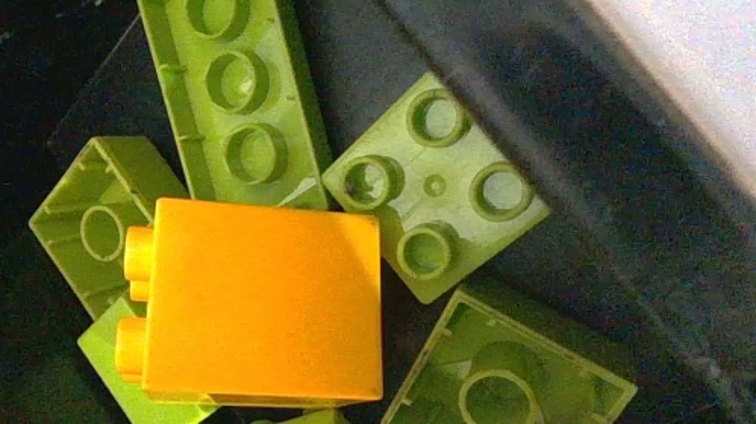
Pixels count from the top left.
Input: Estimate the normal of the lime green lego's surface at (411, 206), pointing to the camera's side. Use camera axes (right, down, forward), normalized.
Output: (-0.36, 0.18, -0.92)
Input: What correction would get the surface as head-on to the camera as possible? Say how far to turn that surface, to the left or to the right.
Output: Turn it 18° right.
